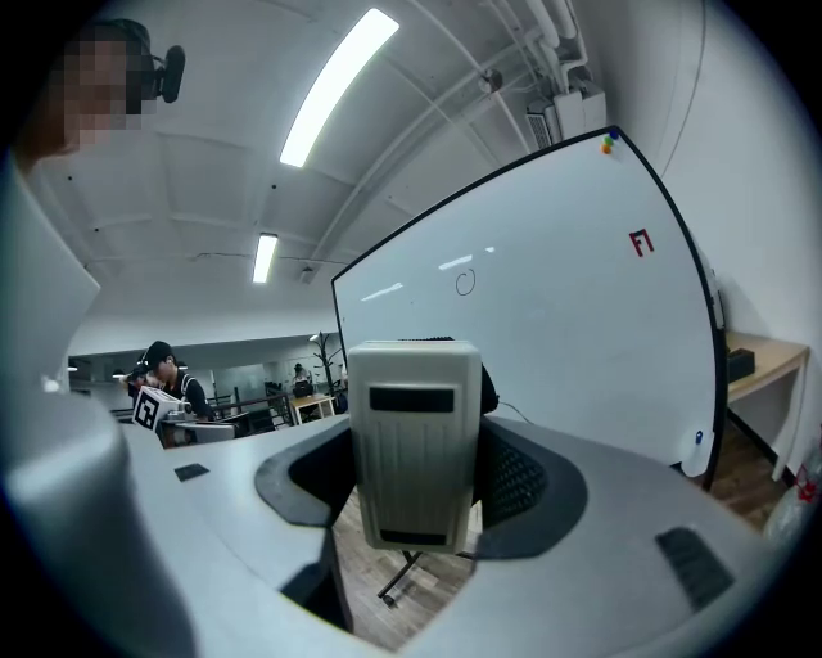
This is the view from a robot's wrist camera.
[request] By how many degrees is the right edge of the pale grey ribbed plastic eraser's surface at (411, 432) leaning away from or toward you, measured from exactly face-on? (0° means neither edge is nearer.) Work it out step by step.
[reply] Normal (right, down, forward): (-0.06, -0.02, -1.00)
Result: 4° toward.
